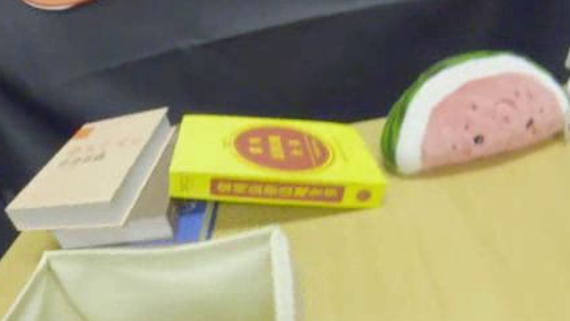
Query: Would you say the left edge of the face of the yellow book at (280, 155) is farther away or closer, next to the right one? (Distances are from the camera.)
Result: Closer.
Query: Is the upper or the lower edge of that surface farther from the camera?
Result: The upper edge.
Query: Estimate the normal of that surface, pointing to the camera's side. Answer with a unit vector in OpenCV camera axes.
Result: x=0.14, y=-0.82, z=-0.55
